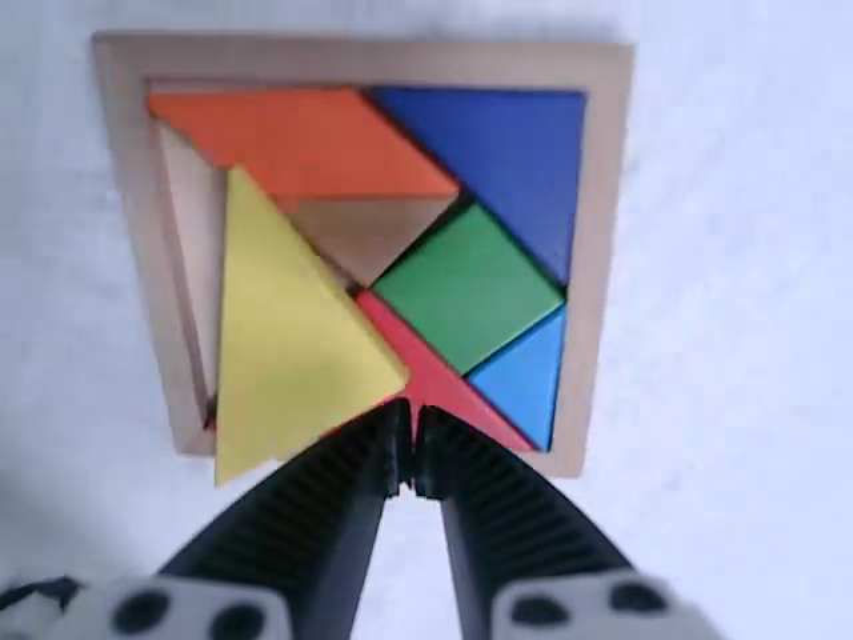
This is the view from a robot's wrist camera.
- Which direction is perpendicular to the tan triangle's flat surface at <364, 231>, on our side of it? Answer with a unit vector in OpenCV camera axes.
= [-0.10, 0.42, -0.90]
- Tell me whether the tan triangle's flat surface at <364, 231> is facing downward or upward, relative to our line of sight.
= downward
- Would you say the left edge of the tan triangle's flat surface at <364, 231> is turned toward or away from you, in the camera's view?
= away from me
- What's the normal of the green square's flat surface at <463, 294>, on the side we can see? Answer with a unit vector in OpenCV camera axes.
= [-0.09, 0.41, -0.91]
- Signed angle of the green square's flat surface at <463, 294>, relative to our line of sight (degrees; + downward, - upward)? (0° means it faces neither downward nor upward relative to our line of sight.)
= 22
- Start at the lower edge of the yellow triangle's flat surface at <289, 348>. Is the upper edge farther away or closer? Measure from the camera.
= closer
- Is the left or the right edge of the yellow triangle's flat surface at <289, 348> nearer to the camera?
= the right edge
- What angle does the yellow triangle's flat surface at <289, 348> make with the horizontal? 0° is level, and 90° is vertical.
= 3°
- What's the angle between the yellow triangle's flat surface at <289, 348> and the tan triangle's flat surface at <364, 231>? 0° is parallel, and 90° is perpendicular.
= 2°
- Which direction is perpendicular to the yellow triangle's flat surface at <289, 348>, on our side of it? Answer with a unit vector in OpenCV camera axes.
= [-0.13, 0.40, -0.91]
